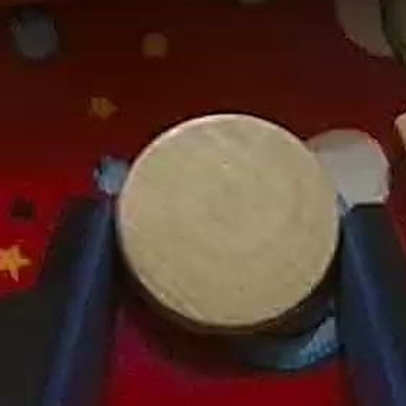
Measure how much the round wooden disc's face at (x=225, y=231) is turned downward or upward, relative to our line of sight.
9 degrees upward

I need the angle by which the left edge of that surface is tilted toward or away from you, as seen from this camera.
1 degree away from me

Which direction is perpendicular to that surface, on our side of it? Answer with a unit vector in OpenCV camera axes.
[-0.05, -0.19, -0.98]

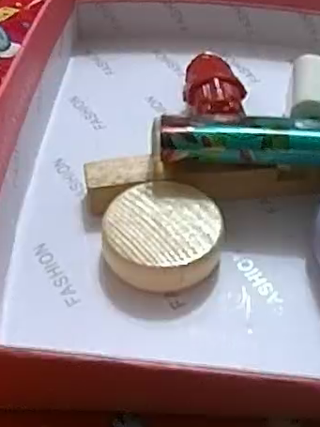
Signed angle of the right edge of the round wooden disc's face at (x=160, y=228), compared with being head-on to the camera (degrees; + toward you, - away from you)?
-1

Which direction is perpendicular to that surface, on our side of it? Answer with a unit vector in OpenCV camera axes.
[0.02, -0.64, -0.76]

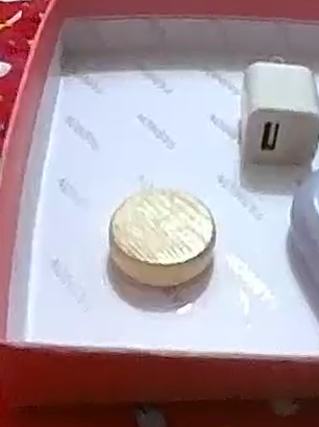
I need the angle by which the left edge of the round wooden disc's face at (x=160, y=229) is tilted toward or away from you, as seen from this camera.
2 degrees toward me

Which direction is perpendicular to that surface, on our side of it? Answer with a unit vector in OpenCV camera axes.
[0.02, -0.67, -0.74]

